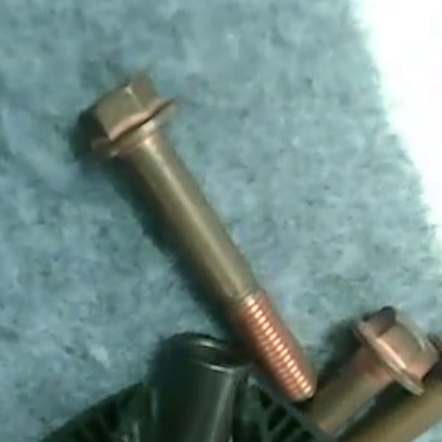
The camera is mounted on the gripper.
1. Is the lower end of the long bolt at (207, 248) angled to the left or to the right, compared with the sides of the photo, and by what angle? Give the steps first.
Ends: lower (308, 397); upper (104, 95)
Result: right by 34 degrees
